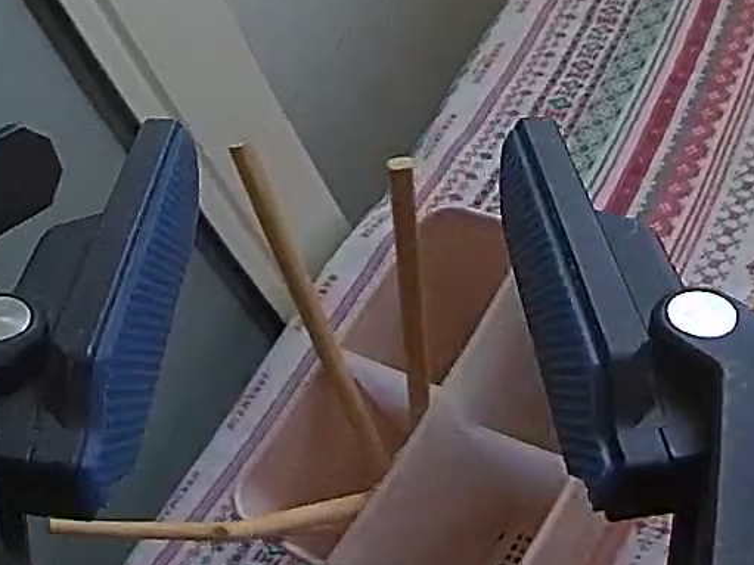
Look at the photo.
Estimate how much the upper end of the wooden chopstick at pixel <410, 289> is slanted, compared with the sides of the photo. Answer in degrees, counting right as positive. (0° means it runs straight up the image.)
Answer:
-6
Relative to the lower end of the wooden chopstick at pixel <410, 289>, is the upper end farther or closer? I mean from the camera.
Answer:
closer
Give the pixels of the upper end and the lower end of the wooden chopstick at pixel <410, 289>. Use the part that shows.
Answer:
<397, 157> and <424, 420>
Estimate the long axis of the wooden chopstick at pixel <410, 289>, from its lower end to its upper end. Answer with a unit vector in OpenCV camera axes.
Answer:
x=-0.10, y=-0.82, z=-0.56
